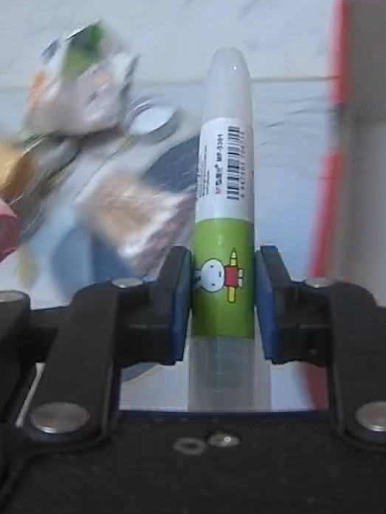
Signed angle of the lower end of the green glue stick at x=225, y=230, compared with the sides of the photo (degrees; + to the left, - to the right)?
1

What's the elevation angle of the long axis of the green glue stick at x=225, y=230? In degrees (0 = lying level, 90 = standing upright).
7°

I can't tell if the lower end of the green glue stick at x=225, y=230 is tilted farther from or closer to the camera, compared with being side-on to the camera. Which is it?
closer to the camera

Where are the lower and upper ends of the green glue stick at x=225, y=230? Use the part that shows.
x=222, y=410 and x=229, y=48

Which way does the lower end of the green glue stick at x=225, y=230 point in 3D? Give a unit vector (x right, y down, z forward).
[-0.05, 0.93, -0.36]

